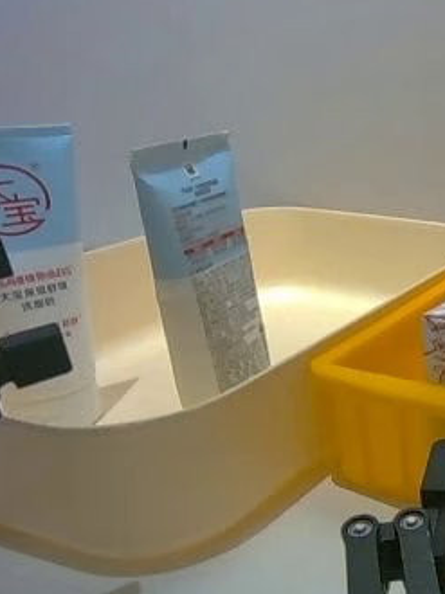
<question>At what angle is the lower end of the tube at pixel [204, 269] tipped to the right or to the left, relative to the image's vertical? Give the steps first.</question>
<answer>Ends: lower [230, 397]; upper [177, 135]
Result: 11° right</answer>
